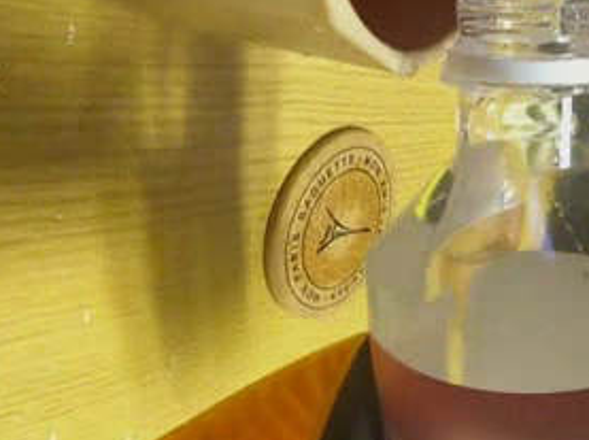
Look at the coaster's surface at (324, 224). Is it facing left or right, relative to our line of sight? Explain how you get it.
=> Normal (right, down, forward): x=0.76, y=0.21, z=-0.62
Result: right
